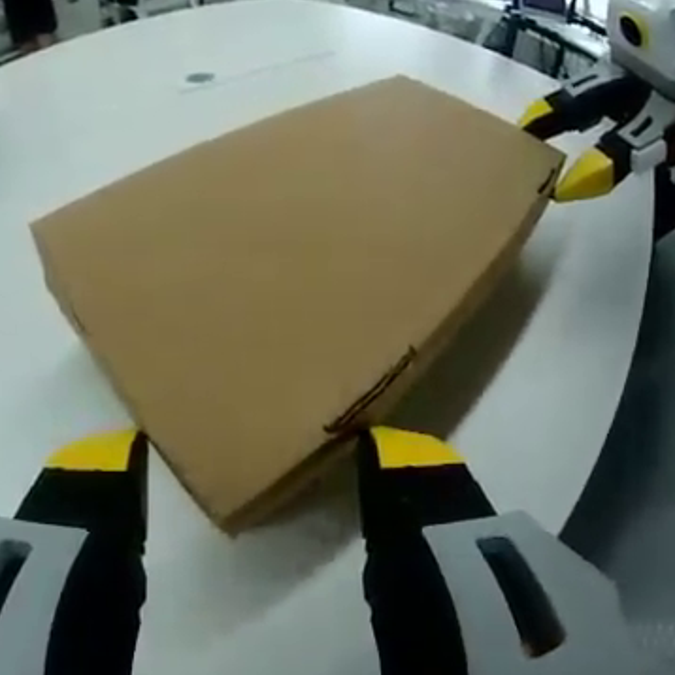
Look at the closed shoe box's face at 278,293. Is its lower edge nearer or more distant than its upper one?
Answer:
nearer
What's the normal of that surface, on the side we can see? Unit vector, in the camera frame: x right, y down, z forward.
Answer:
x=0.15, y=-0.53, z=-0.84
